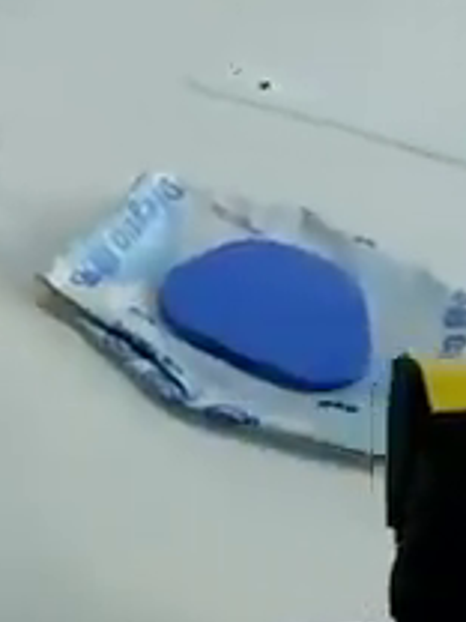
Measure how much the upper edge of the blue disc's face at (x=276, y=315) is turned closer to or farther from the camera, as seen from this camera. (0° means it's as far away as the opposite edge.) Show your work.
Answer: Normal (right, down, forward): (0.03, -0.59, -0.81)
Result: Farther from the camera by 36°.
